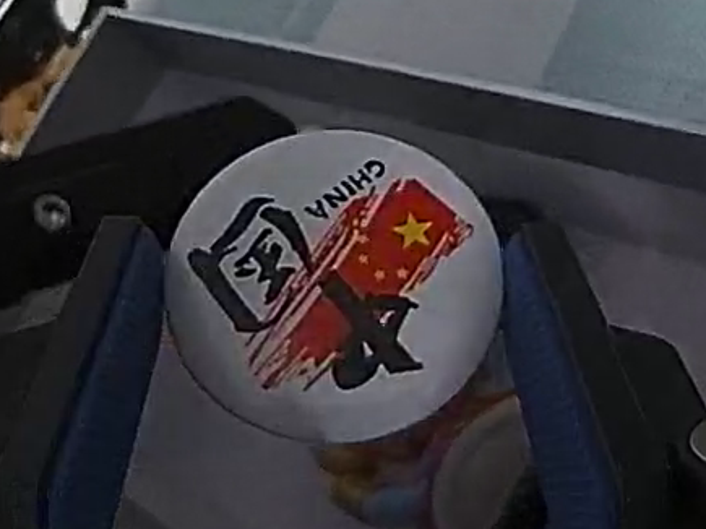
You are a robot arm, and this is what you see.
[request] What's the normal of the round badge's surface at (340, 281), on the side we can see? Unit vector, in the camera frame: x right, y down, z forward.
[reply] x=0.00, y=-0.33, z=-0.95
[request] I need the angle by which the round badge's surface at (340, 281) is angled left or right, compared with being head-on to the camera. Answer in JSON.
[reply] {"direction": "left", "degrees": 1}
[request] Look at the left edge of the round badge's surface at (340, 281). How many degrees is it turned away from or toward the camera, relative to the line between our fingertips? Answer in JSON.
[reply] {"direction": "away", "degrees": 1}
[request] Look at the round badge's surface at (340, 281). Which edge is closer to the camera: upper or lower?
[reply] the lower edge
